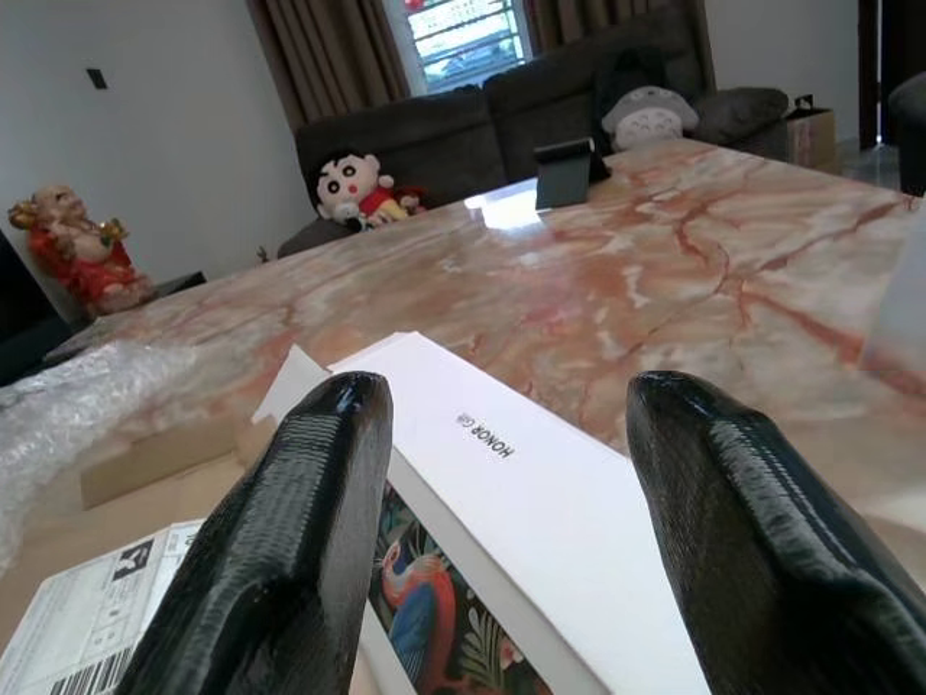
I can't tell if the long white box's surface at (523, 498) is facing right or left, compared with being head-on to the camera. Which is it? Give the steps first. Normal (right, down, forward): [-0.30, -0.87, -0.40]
Result: left
